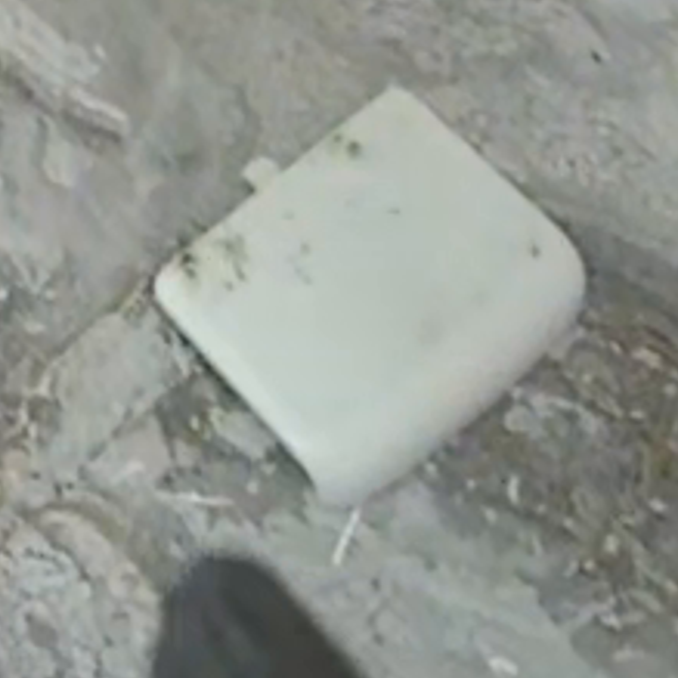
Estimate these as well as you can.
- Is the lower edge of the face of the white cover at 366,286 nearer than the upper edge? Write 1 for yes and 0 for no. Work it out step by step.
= Normal (right, down, forward): (0.11, -0.41, -0.90)
Result: 1
